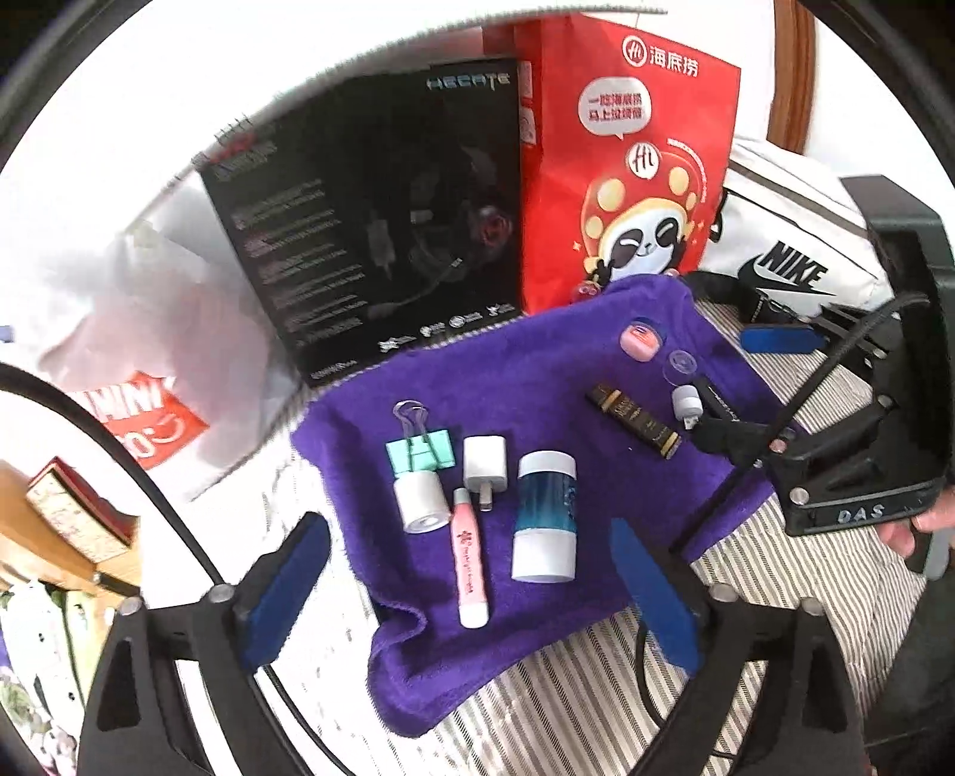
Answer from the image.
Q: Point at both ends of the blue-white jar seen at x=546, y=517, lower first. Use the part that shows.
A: x=546, y=583 and x=544, y=451
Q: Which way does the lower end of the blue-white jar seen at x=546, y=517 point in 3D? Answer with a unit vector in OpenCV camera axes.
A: [-0.05, 0.81, -0.59]
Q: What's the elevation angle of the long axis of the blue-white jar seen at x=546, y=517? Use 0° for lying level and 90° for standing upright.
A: 0 degrees.
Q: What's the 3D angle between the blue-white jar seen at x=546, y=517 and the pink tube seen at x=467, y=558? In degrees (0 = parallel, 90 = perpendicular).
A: 10 degrees.
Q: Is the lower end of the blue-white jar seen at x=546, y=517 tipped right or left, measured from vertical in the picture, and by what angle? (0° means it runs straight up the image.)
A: 1 degree right.
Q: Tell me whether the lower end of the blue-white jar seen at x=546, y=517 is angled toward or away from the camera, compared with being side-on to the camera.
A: Toward.
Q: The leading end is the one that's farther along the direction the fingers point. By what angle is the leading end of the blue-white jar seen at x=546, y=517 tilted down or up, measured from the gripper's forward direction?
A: 43 degrees up.
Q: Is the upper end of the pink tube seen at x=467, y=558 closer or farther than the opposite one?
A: Farther.
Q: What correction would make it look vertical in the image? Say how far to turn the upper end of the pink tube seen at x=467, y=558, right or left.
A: Turn it 6 degrees right.
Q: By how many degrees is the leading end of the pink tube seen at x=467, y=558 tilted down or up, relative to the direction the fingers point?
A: 41 degrees up.
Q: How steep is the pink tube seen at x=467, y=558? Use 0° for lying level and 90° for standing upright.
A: 1 degree.
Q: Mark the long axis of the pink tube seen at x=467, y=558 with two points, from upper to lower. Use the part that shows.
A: x=460, y=488 and x=475, y=628
